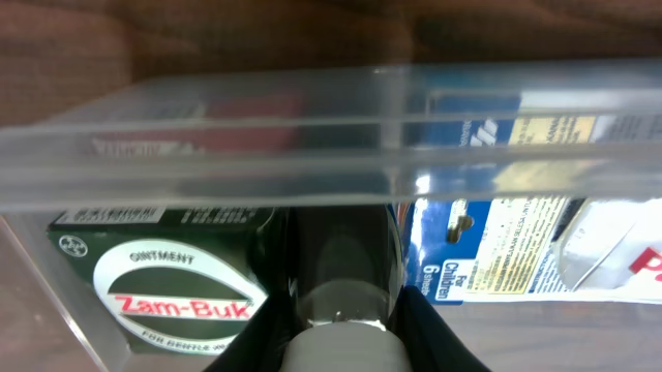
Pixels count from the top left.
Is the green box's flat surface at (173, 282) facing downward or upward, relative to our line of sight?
Down.
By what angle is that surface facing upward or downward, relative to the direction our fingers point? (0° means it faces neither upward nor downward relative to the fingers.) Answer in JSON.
{"direction": "down", "degrees": 5}
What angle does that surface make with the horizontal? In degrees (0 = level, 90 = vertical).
0 deg.
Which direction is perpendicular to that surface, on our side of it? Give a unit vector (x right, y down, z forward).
(-0.02, 0.51, -0.86)
